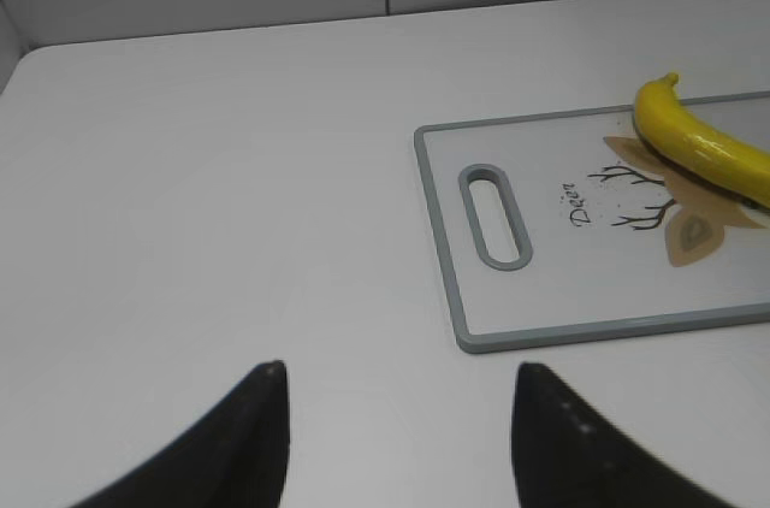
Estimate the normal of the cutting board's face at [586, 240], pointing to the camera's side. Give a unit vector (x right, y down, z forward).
[-0.04, -0.63, -0.77]

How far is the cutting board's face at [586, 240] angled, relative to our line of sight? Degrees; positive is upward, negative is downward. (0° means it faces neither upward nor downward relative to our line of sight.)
42

